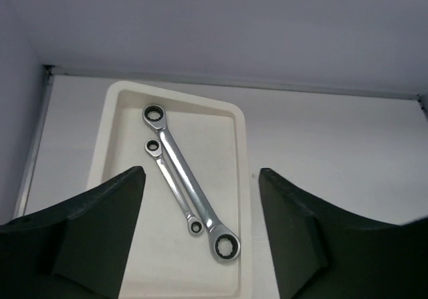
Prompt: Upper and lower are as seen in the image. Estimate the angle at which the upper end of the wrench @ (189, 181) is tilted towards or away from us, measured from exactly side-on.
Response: 5° away.

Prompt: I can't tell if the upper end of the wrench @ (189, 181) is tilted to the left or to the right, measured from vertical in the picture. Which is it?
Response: Left.

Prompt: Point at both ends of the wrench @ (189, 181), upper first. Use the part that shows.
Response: (149, 105) and (231, 261)

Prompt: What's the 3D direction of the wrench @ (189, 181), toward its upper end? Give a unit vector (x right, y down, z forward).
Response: [-0.48, -0.87, 0.13]

